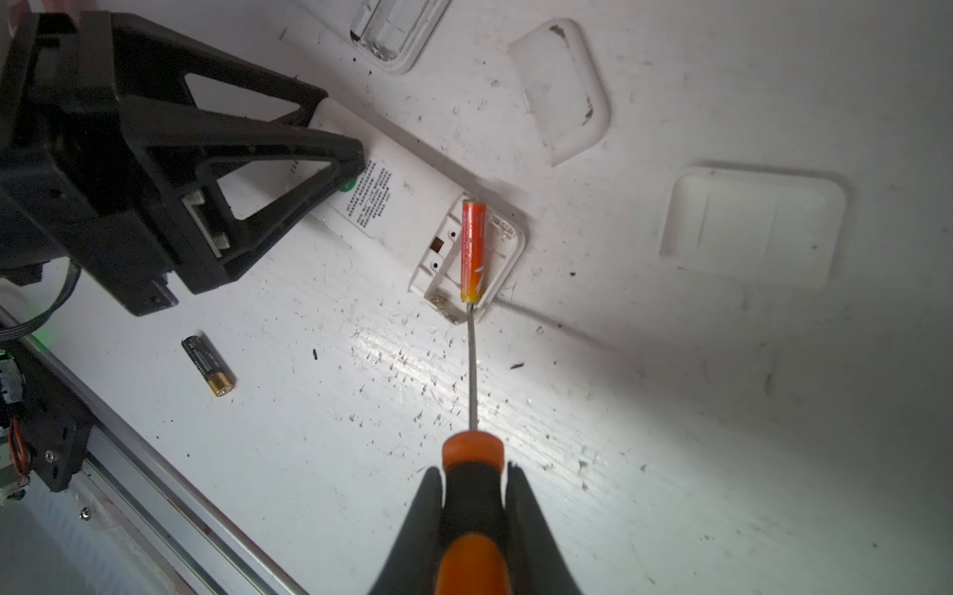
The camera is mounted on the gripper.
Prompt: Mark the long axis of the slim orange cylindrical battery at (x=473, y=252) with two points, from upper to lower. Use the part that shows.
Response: (x=474, y=199) and (x=471, y=303)

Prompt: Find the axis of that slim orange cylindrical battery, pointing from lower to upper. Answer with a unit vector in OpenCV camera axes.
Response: x=0.03, y=-0.97, z=-0.25

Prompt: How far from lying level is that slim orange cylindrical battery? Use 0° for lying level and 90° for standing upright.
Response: 10 degrees

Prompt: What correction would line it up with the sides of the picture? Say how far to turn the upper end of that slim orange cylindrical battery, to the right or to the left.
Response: turn it 2 degrees left

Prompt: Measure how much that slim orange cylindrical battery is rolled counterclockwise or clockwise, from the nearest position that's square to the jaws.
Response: 2 degrees CW

